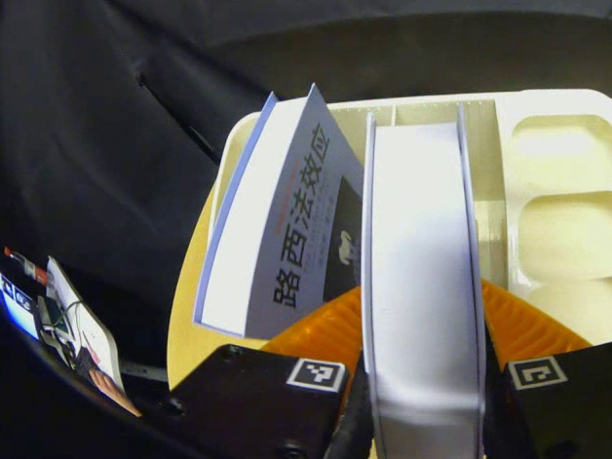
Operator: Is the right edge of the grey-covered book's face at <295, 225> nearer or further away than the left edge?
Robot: Further away.
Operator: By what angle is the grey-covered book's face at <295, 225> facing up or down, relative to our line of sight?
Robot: Down by 1 degree.
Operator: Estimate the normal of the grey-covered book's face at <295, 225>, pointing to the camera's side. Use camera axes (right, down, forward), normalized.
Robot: (0.86, 0.01, -0.51)
